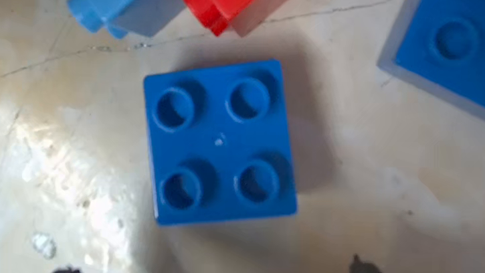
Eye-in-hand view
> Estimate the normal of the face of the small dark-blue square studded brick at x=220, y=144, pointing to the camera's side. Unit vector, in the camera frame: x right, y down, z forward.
x=-0.03, y=0.08, z=-1.00
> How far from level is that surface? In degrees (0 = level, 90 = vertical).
3°
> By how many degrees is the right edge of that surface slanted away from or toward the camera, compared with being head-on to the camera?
Toward by 5°
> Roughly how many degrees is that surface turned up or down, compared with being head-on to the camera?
Down by 6°
